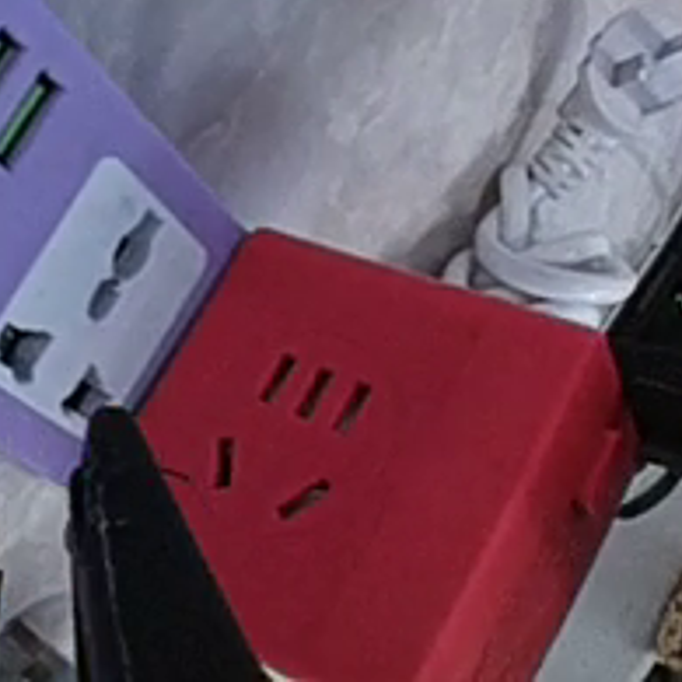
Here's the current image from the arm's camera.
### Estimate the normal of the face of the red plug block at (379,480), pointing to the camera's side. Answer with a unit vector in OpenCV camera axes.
x=-0.34, y=-0.40, z=-0.85

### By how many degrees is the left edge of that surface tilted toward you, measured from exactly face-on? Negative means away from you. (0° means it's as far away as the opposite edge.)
-19

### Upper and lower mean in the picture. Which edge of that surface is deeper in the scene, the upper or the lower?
upper

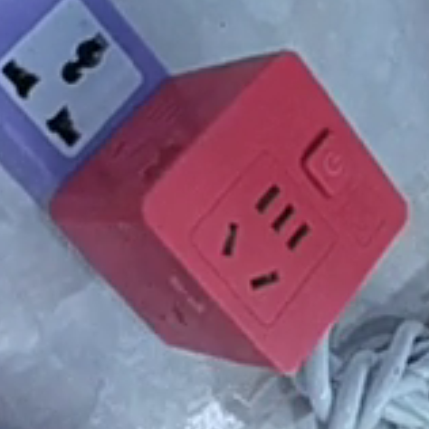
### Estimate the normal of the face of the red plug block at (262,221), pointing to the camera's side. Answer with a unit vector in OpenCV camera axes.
x=0.51, y=0.01, z=-0.86

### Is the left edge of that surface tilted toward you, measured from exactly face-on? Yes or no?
yes

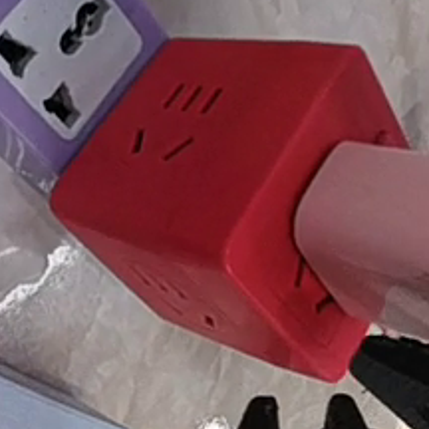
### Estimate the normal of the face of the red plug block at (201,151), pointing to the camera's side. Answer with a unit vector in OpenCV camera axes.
x=-0.49, y=-0.55, z=-0.68

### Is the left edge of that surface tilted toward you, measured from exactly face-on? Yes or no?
no

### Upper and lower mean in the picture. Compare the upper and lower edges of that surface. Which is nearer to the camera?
lower

